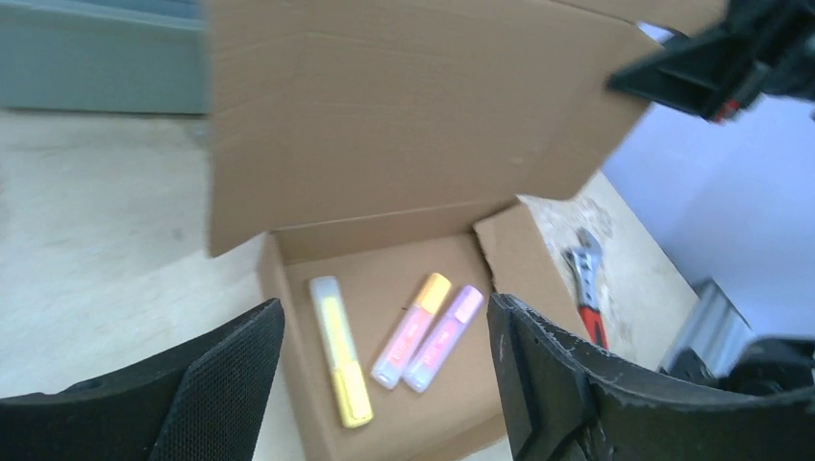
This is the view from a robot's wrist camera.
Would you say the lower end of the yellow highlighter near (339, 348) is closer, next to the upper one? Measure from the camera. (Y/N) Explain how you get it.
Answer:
Ends: lower (359, 426); upper (321, 276)
Axis, upper to lower (right, down, forward): [0.31, 0.86, -0.41]
Result: Y
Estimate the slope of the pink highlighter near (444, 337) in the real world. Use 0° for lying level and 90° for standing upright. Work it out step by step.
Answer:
Ends: upper (475, 288); lower (411, 388)
Axis, lower to upper (right, down, forward): [0.53, -0.57, 0.63]
Up: [0.46, -0.49, -0.75]
Result: 3°.
